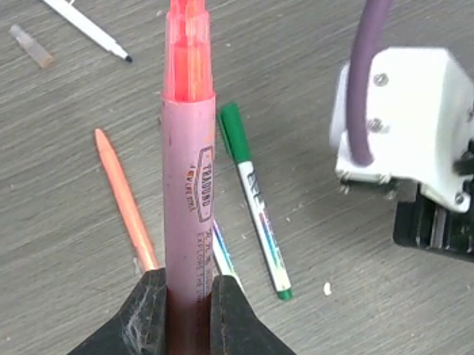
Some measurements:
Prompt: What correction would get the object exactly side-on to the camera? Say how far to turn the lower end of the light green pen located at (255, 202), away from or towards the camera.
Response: 0 deg

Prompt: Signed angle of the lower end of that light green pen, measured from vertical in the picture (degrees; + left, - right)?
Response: -17

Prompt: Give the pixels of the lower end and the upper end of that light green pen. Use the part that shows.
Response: (286, 300) and (225, 105)

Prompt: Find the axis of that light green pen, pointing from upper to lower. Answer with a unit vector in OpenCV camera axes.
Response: [0.30, 0.95, -0.06]

